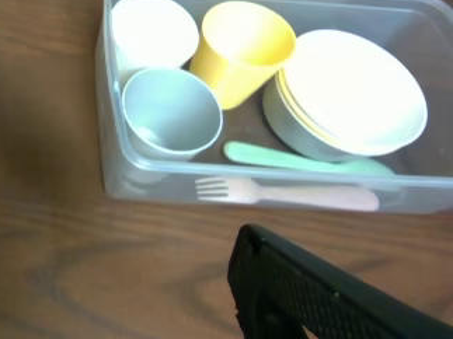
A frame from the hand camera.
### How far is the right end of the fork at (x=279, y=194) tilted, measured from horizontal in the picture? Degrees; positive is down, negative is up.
4

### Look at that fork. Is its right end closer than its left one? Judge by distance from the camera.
No.

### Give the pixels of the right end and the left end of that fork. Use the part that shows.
(x=379, y=201) and (x=195, y=188)

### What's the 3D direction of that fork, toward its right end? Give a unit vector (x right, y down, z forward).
x=0.89, y=0.04, z=0.46

